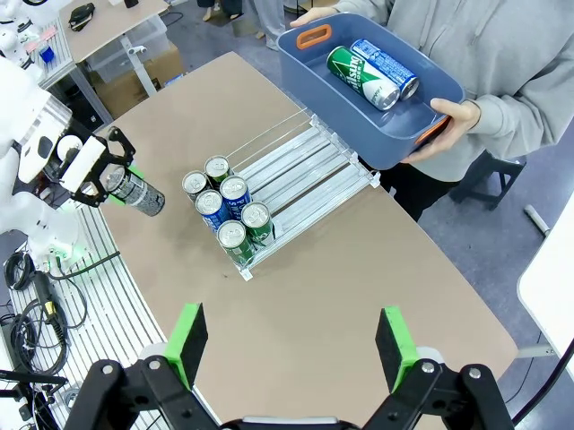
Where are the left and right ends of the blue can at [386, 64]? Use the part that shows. [353, 42] and [418, 88]
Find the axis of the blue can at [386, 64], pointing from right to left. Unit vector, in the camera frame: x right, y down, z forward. (-0.66, -0.70, 0.27)
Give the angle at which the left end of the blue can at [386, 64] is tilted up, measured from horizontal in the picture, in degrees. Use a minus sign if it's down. 36
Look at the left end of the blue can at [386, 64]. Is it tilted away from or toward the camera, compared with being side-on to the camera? Away.
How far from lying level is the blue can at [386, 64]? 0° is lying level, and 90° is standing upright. 4°.
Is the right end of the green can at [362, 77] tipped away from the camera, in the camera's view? No.
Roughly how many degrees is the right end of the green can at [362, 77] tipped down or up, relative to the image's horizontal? 38° down.
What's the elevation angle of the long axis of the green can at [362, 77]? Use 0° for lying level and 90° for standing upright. 3°.
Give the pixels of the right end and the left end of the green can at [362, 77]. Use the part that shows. [394, 103] and [330, 53]
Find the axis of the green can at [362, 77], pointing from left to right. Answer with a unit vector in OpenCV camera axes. (0.63, 0.72, -0.29)
